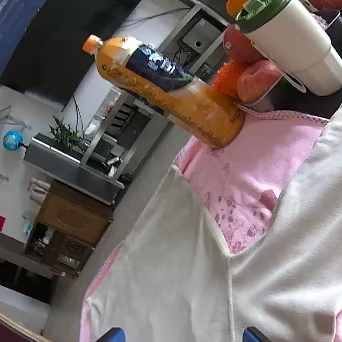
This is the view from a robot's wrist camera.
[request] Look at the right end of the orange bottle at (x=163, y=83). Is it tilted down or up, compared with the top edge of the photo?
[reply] Down.
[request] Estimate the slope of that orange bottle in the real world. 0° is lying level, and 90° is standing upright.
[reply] 87°.
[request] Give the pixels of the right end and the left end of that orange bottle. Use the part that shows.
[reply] (x=236, y=135) and (x=86, y=40)
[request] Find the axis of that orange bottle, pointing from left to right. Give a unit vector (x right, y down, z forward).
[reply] x=0.81, y=0.50, z=0.30
